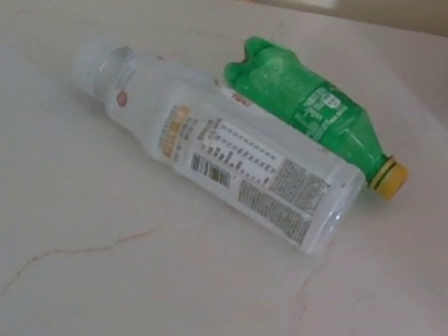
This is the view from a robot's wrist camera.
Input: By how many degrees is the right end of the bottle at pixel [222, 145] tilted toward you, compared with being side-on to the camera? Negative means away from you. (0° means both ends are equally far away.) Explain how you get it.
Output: Ends: right [340, 225]; left [81, 49]
Axis, left to right (right, down, forward): x=0.80, y=0.54, z=-0.26
Result: 17
